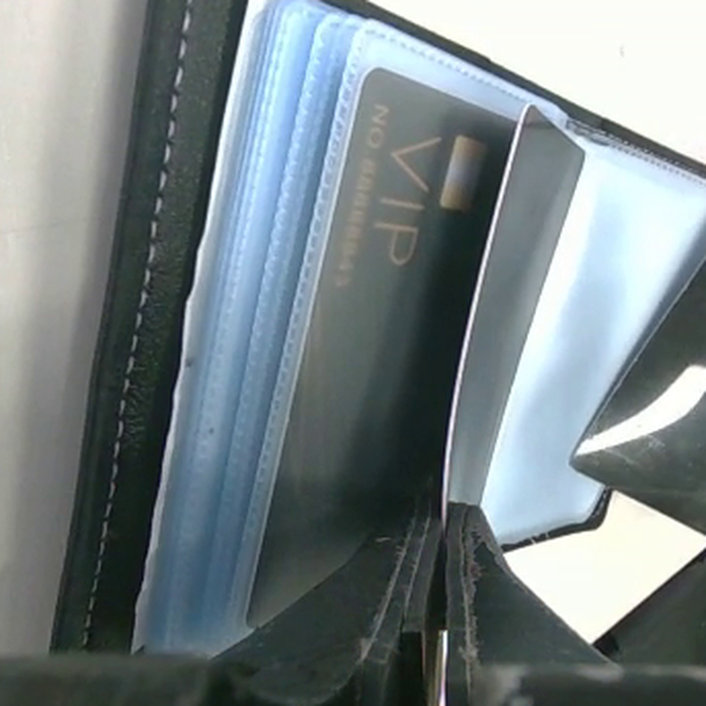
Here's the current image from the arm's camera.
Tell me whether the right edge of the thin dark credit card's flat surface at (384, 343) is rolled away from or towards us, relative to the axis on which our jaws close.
away

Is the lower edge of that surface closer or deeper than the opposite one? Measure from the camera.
deeper

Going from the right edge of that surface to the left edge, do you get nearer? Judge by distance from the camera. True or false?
true

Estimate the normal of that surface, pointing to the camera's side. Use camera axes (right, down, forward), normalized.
[0.65, 0.32, -0.69]

